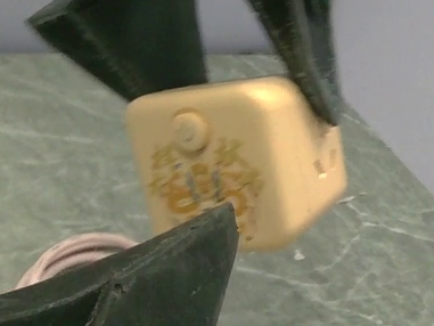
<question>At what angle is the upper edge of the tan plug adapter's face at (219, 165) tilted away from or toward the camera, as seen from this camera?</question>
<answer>toward by 15°</answer>
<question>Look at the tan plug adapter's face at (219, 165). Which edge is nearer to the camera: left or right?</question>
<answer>right</answer>
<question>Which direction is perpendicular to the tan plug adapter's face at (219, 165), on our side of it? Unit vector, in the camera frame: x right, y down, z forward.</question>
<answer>[-0.49, 0.22, -0.84]</answer>
